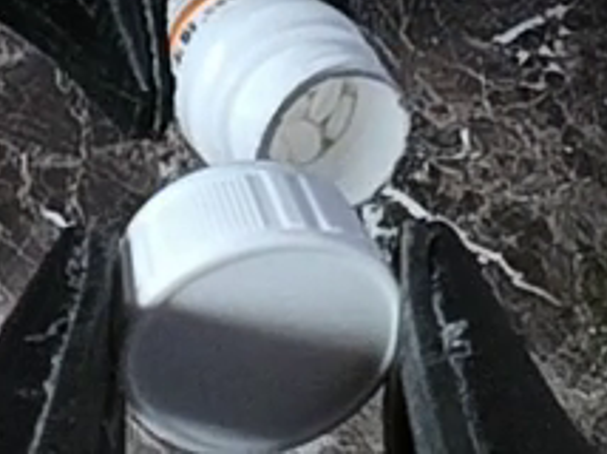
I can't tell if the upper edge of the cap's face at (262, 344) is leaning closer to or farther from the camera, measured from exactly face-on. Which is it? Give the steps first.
Normal (right, down, forward): [0.25, 0.54, -0.81]
Result: Closer to the camera
